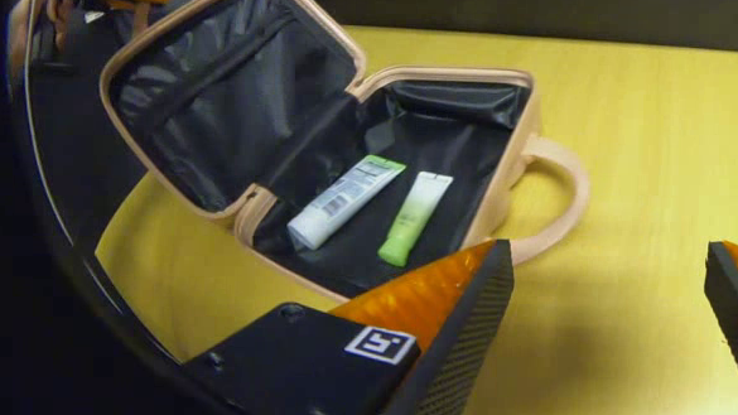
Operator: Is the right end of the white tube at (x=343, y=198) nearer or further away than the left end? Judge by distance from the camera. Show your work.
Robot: Ends: right (x=394, y=156); left (x=295, y=242)
Axis, left to right (right, down, forward): [0.69, -0.68, 0.27]
Result: further away
